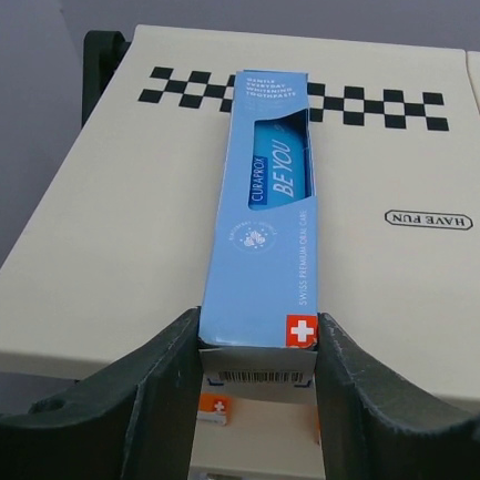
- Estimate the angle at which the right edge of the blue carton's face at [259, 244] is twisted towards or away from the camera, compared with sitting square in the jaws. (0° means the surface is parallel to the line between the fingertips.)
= away by 1°
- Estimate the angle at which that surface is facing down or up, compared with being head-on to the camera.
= up by 40°
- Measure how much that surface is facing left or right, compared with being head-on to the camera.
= 0°
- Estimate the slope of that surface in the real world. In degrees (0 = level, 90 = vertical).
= 3°
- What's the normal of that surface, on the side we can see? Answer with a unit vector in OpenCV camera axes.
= (-0.04, -0.65, -0.76)
